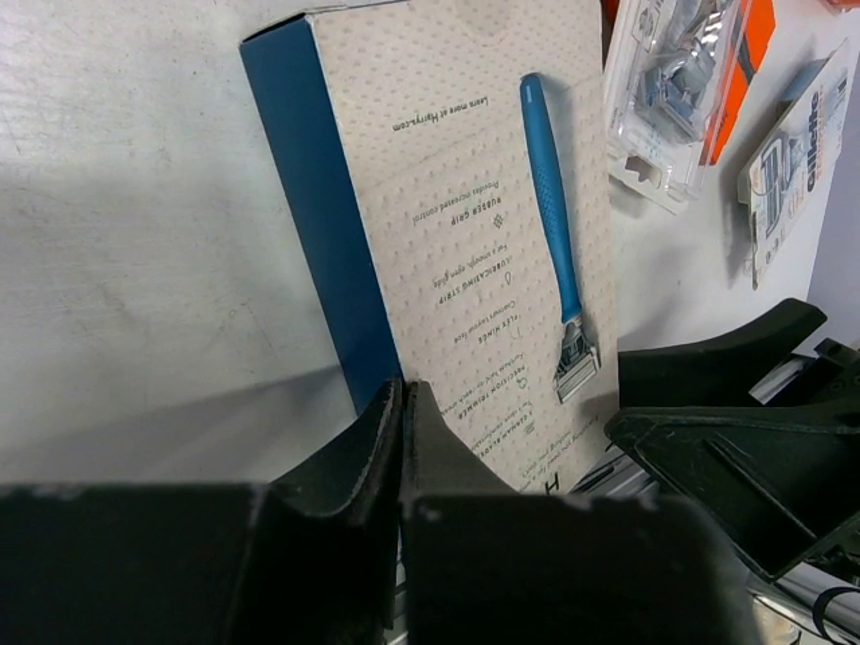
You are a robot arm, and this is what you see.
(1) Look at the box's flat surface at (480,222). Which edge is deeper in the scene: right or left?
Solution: The right edge
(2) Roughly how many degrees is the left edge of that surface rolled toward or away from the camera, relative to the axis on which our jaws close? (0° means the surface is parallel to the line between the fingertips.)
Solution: 43 degrees toward the camera
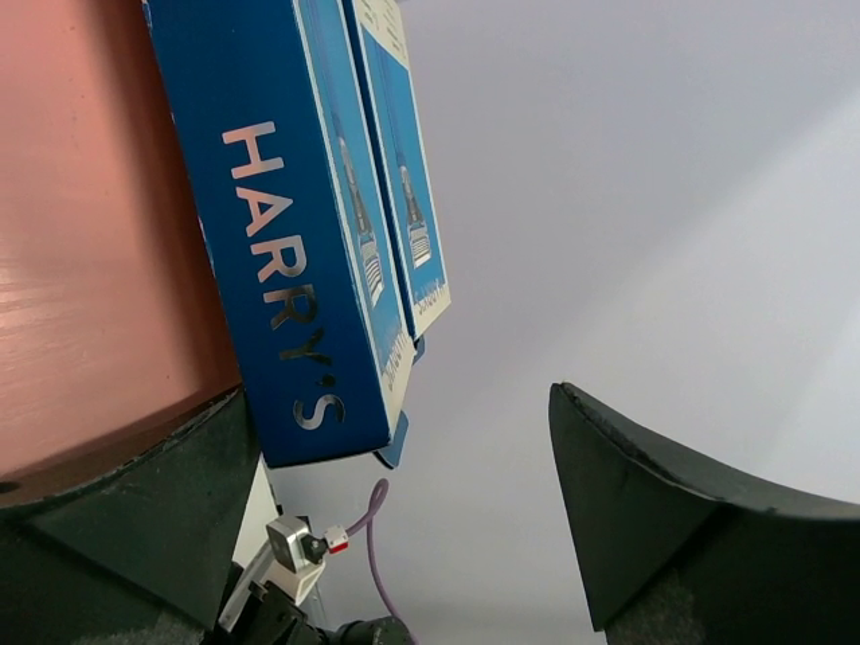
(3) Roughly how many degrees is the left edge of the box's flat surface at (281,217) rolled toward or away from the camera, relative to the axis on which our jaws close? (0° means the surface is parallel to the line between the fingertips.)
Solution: 0 degrees
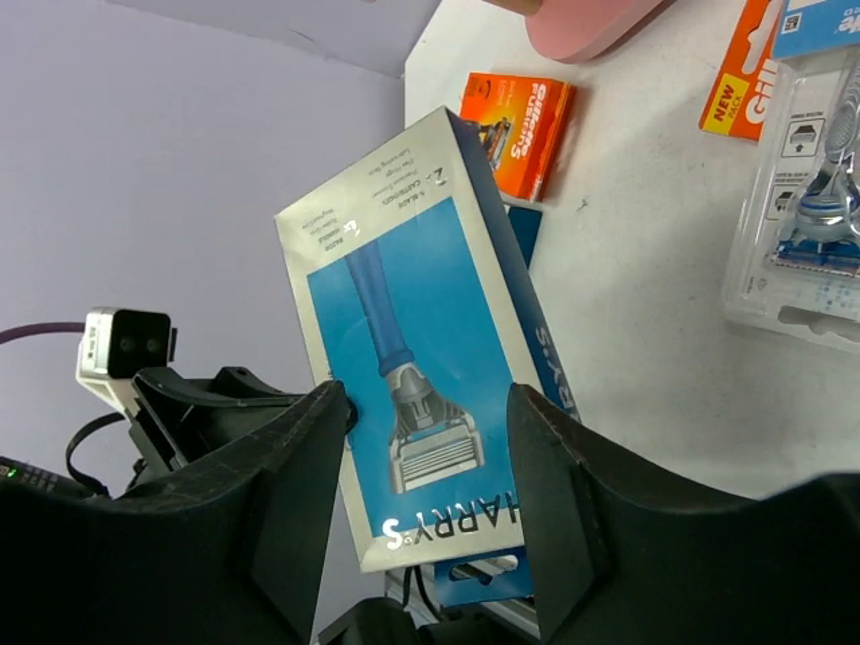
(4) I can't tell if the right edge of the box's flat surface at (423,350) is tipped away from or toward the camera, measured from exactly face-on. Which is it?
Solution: Toward the camera
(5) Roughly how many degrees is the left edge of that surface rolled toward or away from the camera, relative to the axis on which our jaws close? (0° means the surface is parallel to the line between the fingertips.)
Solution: 30 degrees away from the camera
